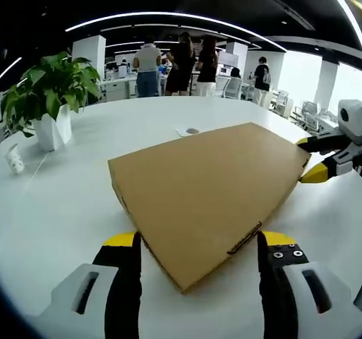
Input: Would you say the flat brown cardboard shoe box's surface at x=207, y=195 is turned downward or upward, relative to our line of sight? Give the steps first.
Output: Normal (right, down, forward): [0.03, -0.77, -0.64]
Result: Up
